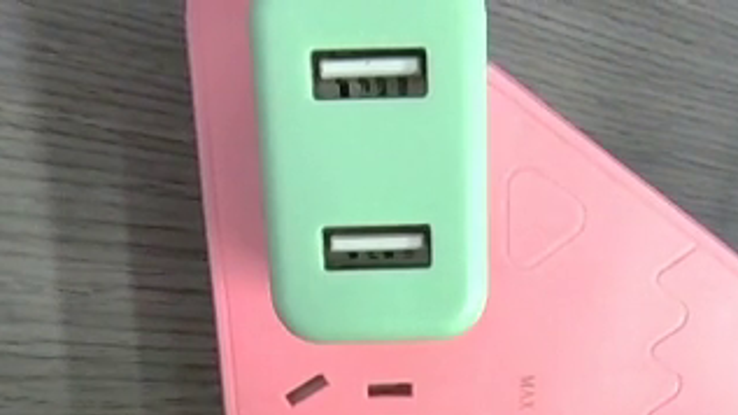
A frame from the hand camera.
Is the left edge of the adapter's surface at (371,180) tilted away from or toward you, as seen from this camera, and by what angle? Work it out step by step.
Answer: Normal (right, down, forward): (-0.01, 0.08, -1.00)
Result: 0°
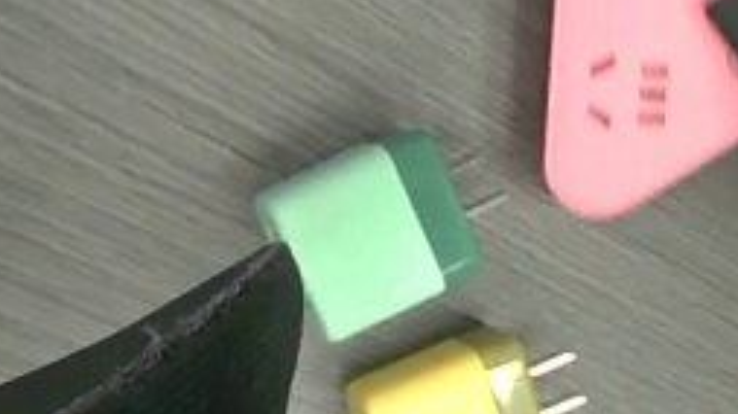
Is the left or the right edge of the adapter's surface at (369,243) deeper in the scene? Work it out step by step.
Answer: Normal (right, down, forward): (0.22, 0.09, -0.97)
Result: right
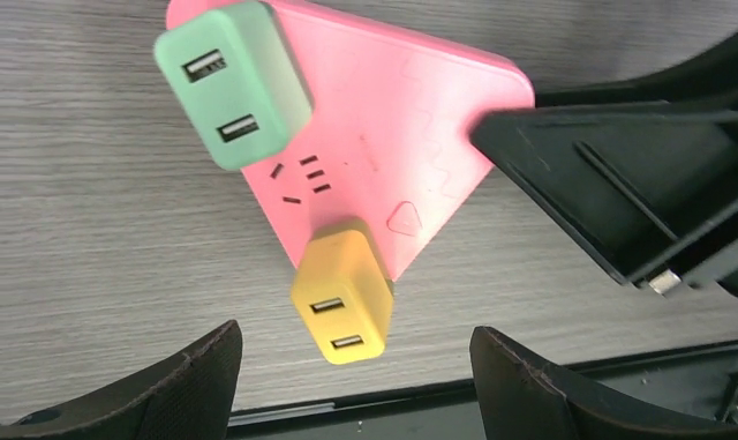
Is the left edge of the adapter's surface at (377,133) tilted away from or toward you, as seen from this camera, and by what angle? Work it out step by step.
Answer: Normal (right, down, forward): (-0.04, 0.42, -0.91)
Result: 1° away
